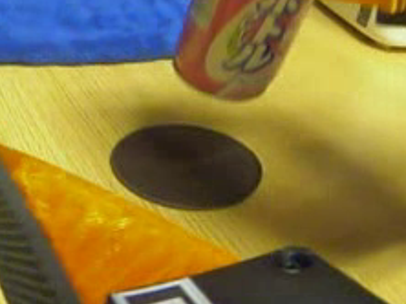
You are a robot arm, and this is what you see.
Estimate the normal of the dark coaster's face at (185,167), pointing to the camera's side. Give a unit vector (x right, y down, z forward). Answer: [0.26, -0.79, -0.56]
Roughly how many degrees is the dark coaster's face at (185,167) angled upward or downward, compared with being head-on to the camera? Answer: Upward by 53°
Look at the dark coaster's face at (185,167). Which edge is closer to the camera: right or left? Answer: The left edge
